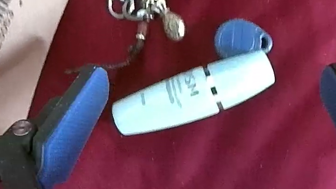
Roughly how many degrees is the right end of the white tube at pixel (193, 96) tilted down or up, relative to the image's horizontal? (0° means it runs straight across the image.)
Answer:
20 degrees up
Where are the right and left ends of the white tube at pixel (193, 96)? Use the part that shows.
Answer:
(271, 65) and (114, 121)
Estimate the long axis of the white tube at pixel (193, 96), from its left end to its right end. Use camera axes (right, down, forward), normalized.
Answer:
(0.92, -0.33, -0.19)
